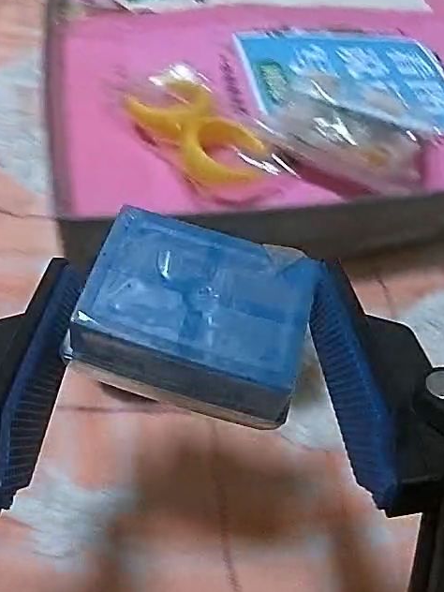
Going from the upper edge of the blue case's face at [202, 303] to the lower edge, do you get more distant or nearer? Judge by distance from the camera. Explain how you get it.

Normal (right, down, forward): [0.16, -0.47, -0.87]
Result: Nearer

